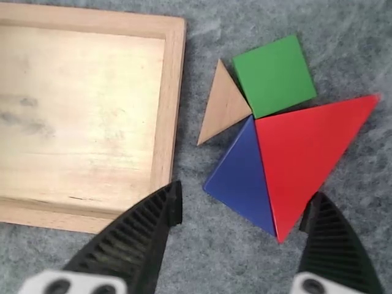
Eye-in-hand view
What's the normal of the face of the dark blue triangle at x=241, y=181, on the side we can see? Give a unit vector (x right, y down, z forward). [-0.01, 0.01, -1.00]
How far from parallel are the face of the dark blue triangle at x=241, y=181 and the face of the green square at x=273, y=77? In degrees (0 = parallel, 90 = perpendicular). 5°.
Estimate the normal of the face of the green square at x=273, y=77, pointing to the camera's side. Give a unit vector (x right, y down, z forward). [-0.08, 0.06, -0.99]
